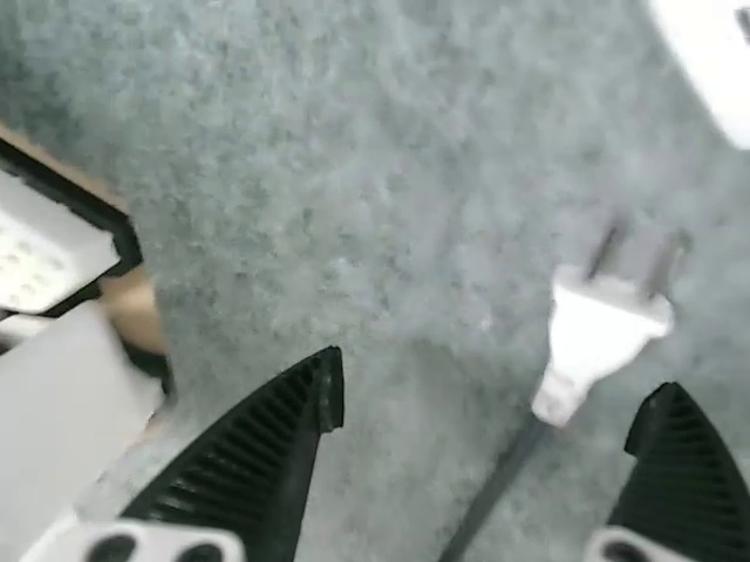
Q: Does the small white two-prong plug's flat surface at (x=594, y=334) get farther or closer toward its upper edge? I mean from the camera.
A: closer
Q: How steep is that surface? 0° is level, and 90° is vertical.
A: 0°
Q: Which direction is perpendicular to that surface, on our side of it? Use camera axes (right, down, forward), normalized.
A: [-0.32, 0.45, -0.83]
